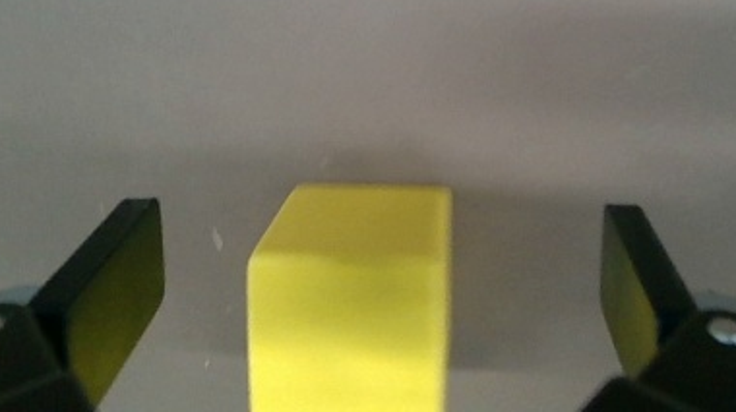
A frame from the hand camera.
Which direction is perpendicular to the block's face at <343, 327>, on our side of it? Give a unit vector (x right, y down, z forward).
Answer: x=-0.14, y=0.32, z=-0.94
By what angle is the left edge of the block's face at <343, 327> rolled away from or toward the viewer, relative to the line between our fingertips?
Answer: Away by 3 degrees.
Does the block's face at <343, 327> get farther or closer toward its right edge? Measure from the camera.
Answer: Closer.
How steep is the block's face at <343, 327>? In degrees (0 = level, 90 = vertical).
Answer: 5 degrees.
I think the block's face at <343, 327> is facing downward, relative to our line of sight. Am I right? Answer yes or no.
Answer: Yes.
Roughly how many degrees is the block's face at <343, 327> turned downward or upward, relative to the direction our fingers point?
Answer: Up by 7 degrees.
